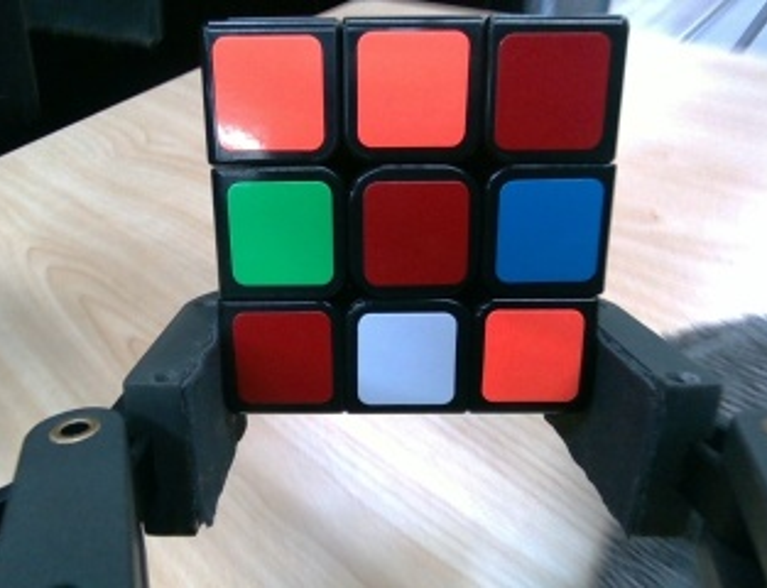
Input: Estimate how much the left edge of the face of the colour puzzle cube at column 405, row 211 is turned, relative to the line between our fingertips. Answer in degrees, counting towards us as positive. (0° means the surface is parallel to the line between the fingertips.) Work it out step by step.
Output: Normal (right, down, forward): [0.02, 0.23, -0.97]
Line between the fingertips: [1.00, 0.01, 0.07]
Result: -3
